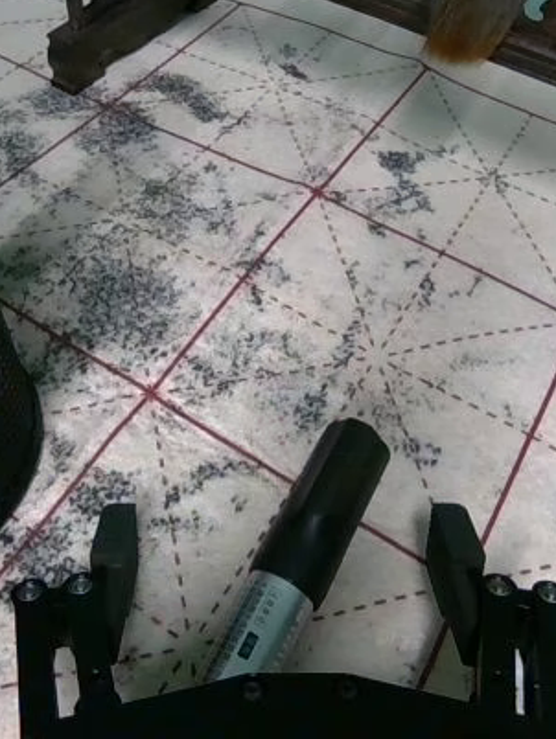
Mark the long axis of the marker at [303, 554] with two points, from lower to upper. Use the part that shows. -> [231, 696] and [367, 425]
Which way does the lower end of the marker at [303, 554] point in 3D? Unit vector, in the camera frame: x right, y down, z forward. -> [-0.46, 0.76, -0.46]
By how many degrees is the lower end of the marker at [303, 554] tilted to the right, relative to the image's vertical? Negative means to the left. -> -27
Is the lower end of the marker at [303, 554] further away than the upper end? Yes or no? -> No
